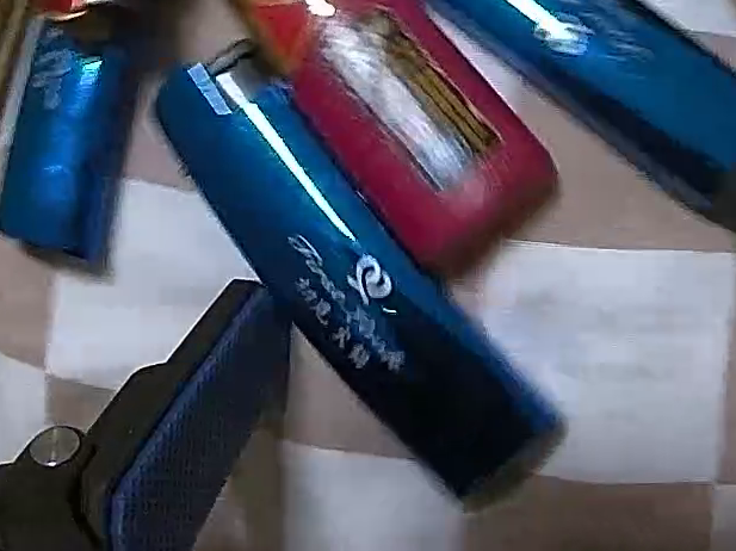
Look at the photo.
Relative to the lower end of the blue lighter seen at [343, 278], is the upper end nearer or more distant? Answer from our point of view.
more distant

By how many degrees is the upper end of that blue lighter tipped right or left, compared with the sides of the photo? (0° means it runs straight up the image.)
39° left

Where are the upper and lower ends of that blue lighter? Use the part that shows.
[187, 61] and [521, 476]

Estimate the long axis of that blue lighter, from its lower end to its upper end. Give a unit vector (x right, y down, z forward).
x=-0.63, y=-0.77, z=0.11

